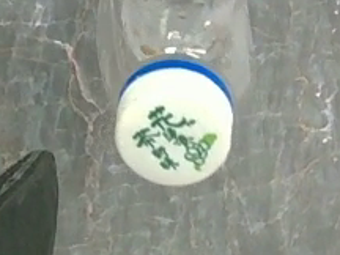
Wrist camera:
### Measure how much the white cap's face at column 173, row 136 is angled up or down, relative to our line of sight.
27° down.

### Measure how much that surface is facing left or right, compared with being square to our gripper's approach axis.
1° left.

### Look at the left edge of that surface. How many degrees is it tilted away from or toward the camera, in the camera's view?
5° away.

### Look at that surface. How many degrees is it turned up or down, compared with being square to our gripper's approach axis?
29° up.

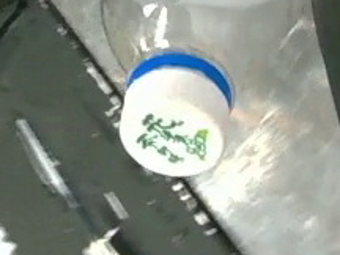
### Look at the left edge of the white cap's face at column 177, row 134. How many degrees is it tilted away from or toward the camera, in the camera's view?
13° away.

